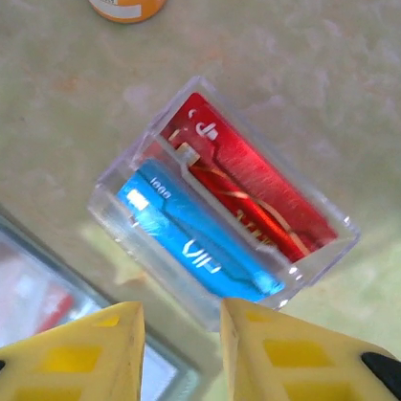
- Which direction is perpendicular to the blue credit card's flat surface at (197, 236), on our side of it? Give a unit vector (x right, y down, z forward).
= x=-0.40, y=0.50, z=-0.77
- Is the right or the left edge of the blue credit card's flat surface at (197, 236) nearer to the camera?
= The right edge
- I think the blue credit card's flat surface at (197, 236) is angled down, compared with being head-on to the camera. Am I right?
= Yes
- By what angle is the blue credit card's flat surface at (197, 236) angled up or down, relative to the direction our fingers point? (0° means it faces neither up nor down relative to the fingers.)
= 4 deg down
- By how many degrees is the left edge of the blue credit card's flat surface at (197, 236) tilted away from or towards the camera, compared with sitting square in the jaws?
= 27 deg away from the camera
